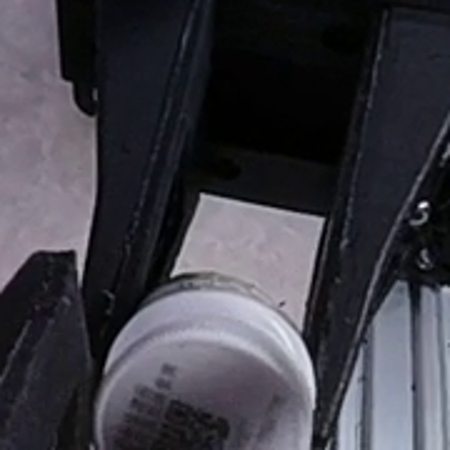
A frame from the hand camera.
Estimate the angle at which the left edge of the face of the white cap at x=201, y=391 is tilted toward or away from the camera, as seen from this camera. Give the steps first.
Normal (right, down, forward): x=-0.03, y=0.18, z=-0.98
Result: away from the camera by 4°
